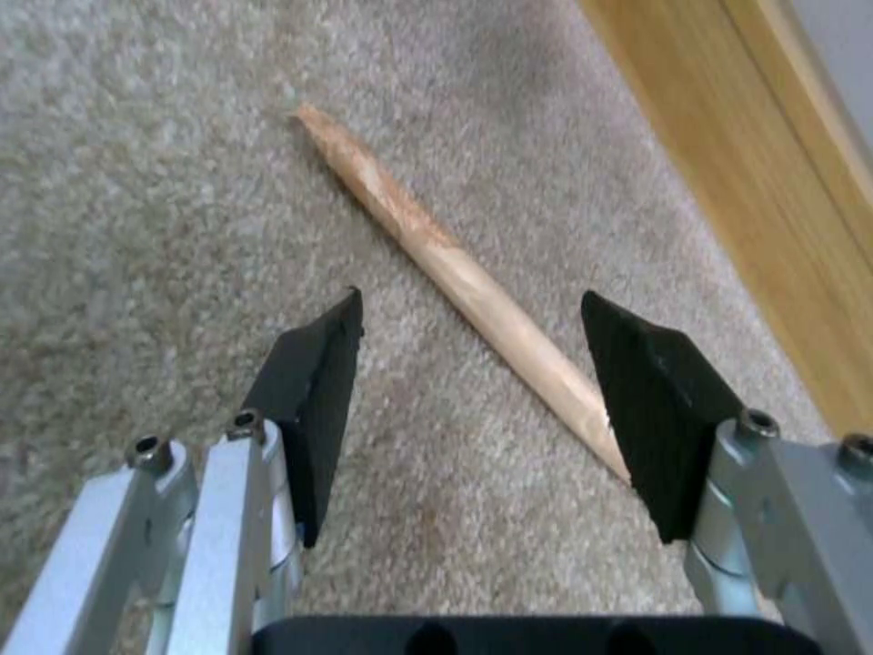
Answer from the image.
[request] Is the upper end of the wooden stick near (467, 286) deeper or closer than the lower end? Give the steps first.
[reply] Ends: upper (300, 106); lower (637, 468)
Axis, lower to upper (right, down, forward): (-0.76, -0.58, -0.29)
Result: Closer.
